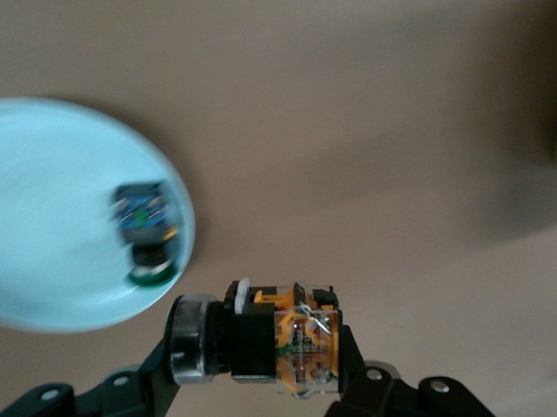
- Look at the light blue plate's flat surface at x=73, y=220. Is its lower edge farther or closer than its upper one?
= Farther.
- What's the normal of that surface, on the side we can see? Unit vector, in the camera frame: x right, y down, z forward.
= (0.20, 0.42, -0.88)
